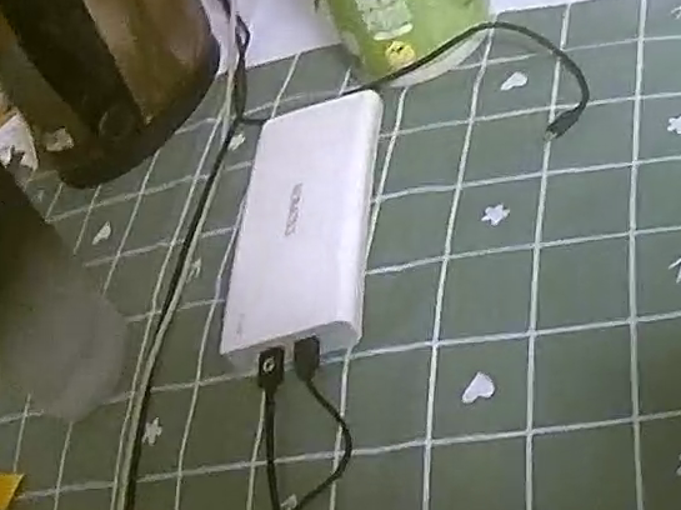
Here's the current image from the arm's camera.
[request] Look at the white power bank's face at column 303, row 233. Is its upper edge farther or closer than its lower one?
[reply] Farther
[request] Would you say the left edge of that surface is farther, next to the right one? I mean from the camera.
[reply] Yep
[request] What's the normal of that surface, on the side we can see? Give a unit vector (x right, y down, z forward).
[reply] x=-0.38, y=-0.60, z=-0.70
